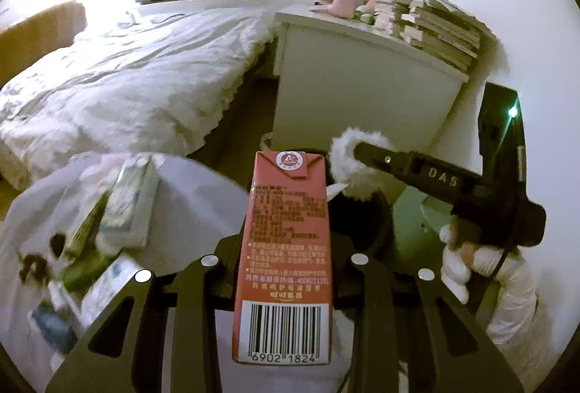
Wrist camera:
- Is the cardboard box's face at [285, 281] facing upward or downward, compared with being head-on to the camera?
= Upward.
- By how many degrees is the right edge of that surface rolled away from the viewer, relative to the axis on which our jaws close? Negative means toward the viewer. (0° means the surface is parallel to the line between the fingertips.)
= 1
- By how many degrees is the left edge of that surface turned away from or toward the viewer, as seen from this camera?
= Toward the viewer by 2°.
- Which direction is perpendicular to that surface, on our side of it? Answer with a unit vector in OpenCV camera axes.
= (0.06, -0.52, -0.85)
